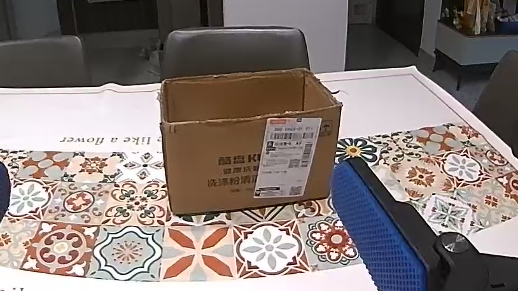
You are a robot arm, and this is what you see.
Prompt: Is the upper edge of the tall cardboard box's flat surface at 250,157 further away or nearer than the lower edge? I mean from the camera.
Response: nearer

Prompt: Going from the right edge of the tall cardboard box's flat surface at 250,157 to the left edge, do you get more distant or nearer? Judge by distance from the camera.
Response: nearer

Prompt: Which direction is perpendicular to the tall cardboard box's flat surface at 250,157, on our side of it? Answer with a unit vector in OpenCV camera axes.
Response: [0.21, 0.53, -0.82]

